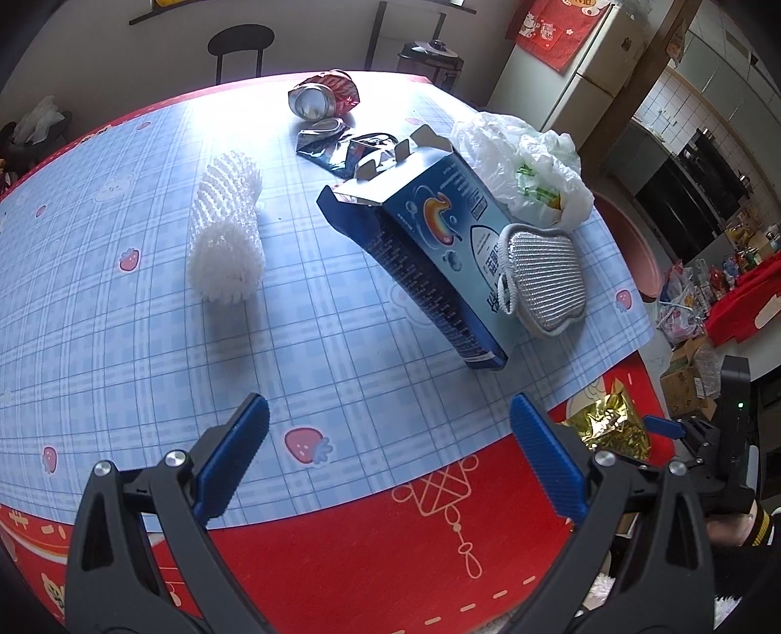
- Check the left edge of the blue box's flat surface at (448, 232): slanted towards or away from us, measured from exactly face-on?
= towards
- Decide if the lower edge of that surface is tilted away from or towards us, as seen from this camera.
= towards
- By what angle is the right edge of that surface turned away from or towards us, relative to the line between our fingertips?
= away by 31 degrees
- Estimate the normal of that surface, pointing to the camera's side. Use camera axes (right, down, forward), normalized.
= [0.53, -0.23, -0.81]
